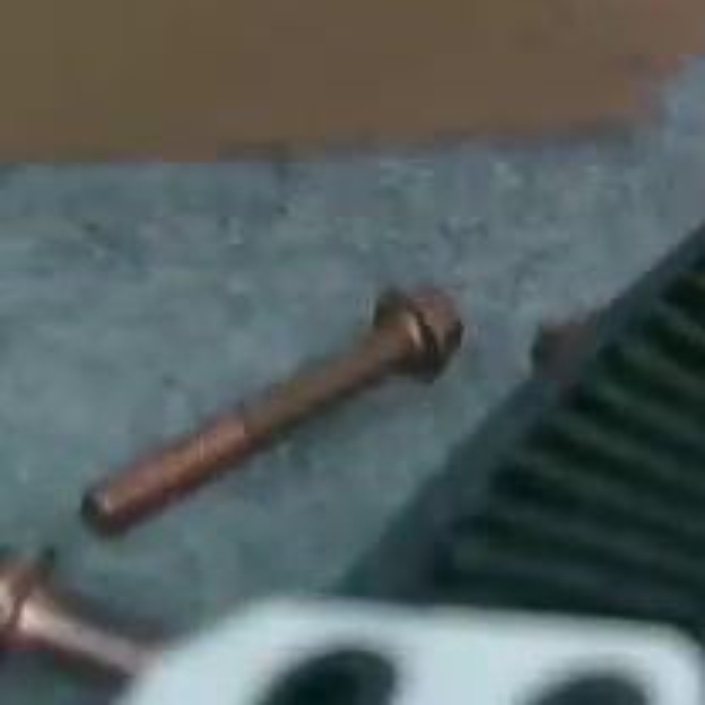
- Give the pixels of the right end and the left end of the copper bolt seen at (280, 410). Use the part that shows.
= (456, 307) and (87, 524)
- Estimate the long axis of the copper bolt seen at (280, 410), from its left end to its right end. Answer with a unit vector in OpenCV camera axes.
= (0.75, -0.43, 0.50)
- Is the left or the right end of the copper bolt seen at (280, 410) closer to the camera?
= Left.
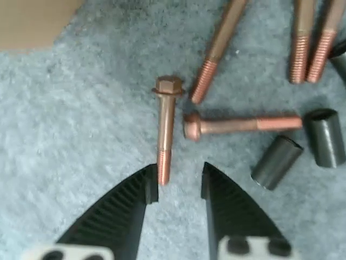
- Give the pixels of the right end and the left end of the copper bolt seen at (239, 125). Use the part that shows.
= (301, 122) and (183, 128)
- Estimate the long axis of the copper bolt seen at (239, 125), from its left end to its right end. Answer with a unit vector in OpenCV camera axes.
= (1.00, -0.05, 0.08)
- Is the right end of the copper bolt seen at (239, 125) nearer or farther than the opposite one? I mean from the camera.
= Farther.
